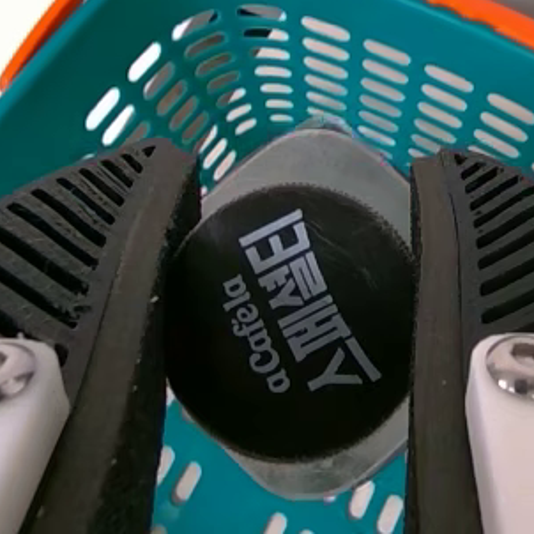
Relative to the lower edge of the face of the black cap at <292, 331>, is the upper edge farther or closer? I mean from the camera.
closer

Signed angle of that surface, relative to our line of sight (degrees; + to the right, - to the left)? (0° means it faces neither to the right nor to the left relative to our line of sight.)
-5

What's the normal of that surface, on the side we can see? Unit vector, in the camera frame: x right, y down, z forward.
x=-0.12, y=0.17, z=-0.98

